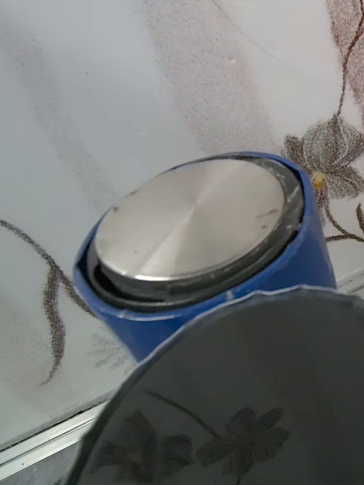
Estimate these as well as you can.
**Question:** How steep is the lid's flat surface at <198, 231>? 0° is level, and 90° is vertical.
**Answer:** 2°

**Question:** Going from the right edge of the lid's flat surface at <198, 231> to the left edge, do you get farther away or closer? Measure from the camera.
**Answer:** farther away

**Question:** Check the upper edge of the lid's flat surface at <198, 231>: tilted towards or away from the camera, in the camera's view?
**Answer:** away from the camera

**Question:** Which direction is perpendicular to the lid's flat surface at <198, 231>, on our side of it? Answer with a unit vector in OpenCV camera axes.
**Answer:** x=-0.33, y=-0.71, z=-0.62

